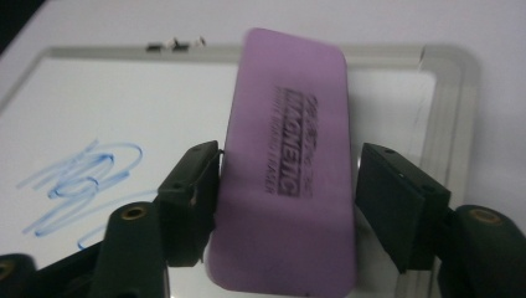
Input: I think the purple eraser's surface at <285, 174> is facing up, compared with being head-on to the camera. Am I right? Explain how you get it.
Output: Normal (right, down, forward): x=0.12, y=-0.36, z=-0.92
Result: Yes.
